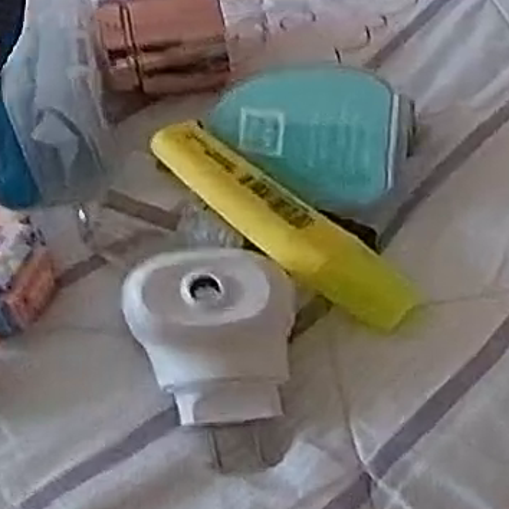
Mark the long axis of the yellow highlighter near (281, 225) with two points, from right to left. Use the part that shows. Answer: (405, 316) and (162, 125)
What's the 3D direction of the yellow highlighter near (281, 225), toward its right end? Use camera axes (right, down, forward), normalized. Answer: (0.72, 0.63, -0.29)
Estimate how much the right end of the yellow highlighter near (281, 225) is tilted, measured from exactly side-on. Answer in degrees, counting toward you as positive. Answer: 17
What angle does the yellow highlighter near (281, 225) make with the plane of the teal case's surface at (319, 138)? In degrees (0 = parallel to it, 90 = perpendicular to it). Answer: 6°
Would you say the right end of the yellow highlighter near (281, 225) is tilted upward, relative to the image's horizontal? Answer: Nope
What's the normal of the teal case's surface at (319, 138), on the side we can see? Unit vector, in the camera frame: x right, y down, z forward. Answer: (-0.32, 0.09, -0.94)
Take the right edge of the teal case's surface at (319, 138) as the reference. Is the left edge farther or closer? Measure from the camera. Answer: Farther
